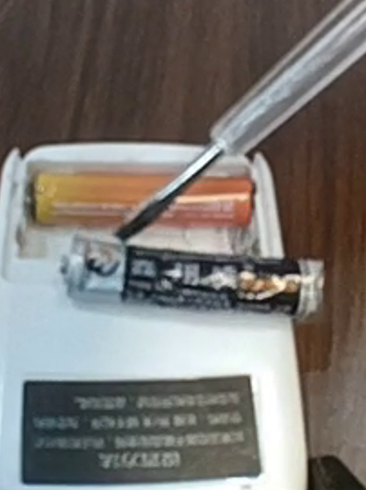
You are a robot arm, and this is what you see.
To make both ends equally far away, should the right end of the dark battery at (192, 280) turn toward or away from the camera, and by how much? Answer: turn it away from the camera by 1°
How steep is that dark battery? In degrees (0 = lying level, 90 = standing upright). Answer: 11°
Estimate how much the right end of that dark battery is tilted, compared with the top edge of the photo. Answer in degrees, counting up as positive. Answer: -5
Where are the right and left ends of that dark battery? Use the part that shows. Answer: (322, 291) and (62, 267)
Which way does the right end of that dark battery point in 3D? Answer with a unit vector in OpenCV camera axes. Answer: (1.00, 0.09, -0.04)
